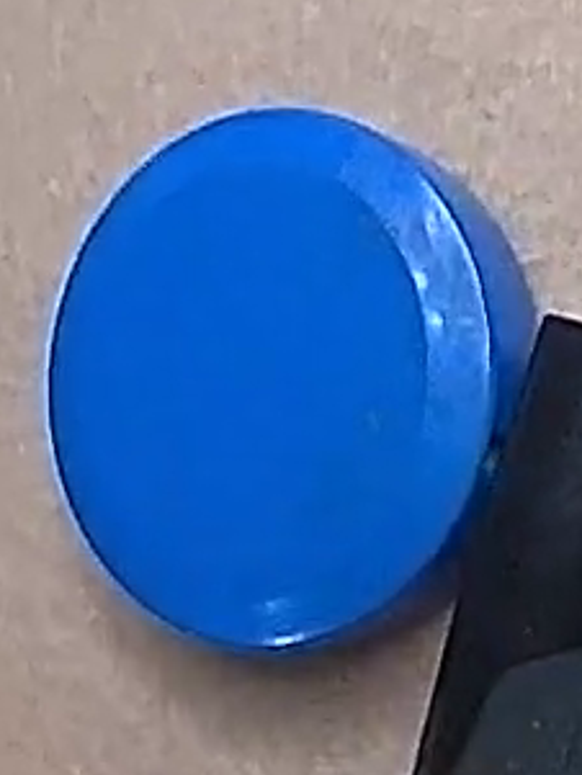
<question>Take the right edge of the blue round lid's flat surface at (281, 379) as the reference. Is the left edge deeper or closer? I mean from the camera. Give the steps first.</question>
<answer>Normal (right, down, forward): [-0.51, -0.08, -0.86]
Result: deeper</answer>
